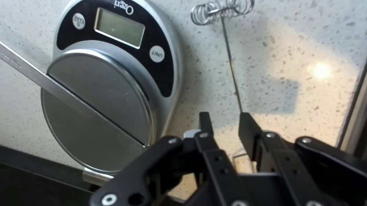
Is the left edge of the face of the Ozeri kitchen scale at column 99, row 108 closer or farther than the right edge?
farther
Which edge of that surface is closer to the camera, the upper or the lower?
upper
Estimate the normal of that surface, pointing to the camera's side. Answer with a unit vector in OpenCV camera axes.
x=-0.29, y=0.30, z=-0.91
